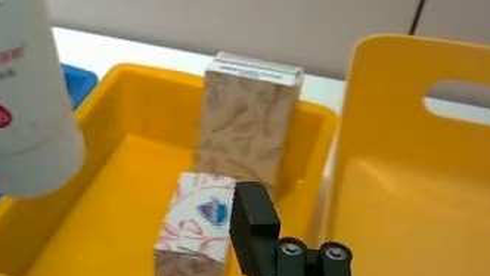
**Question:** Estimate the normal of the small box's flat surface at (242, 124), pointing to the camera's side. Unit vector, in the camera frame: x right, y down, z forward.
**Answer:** [-0.26, 0.49, -0.83]

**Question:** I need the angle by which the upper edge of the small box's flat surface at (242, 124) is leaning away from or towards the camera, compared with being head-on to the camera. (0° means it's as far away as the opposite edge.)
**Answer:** 30 deg towards the camera

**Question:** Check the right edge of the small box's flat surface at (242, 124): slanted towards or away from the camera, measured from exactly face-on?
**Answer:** towards the camera

